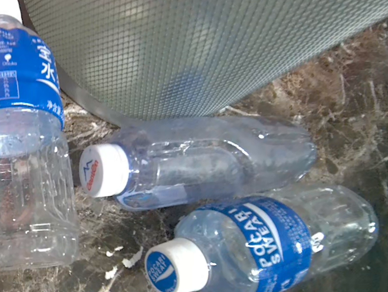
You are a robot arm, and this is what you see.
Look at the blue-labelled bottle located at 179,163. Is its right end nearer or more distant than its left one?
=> more distant
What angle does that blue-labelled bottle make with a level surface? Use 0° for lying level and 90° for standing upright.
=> 5 deg
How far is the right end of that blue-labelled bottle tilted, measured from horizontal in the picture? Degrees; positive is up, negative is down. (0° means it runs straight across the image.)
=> 7
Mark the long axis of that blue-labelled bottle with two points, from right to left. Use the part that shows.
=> 316,146 and 79,175
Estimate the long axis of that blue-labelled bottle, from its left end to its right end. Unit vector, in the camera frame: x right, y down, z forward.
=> (0.73, -0.05, 0.68)
